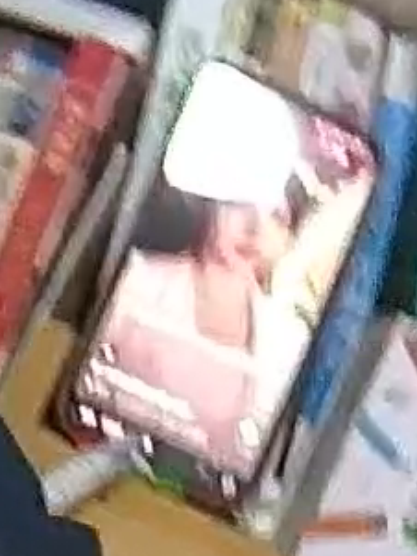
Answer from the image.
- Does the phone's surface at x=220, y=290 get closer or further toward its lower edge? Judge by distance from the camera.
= Closer.
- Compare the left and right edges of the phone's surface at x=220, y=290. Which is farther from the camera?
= Right.
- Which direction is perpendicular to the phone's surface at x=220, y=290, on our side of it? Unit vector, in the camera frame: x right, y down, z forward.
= x=0.23, y=-0.25, z=-0.94
